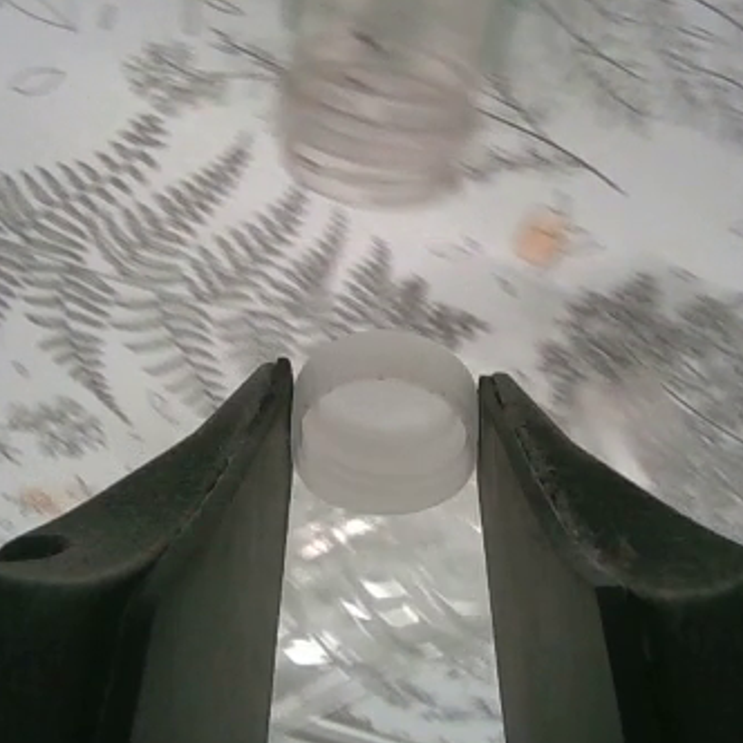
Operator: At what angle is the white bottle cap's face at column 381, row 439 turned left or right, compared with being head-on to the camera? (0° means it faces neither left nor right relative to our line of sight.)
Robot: left by 5 degrees
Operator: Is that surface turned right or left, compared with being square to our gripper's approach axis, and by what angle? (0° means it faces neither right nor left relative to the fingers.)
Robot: left by 3 degrees
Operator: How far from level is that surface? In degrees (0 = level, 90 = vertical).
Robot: 7 degrees
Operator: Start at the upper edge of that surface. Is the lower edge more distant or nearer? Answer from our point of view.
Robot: more distant
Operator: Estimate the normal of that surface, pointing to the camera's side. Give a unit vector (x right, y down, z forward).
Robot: (-0.08, 0.52, -0.85)
